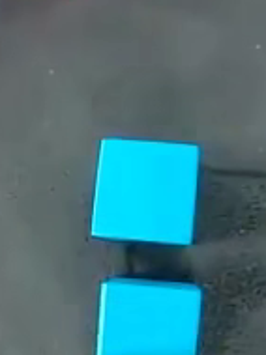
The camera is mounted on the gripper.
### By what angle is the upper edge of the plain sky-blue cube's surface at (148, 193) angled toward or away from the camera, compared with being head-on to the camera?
away by 8°

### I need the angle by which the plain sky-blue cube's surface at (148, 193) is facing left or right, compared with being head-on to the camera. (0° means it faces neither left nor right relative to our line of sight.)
left by 5°

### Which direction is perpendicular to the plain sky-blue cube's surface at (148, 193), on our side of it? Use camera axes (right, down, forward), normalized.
(-0.12, -0.17, -0.98)

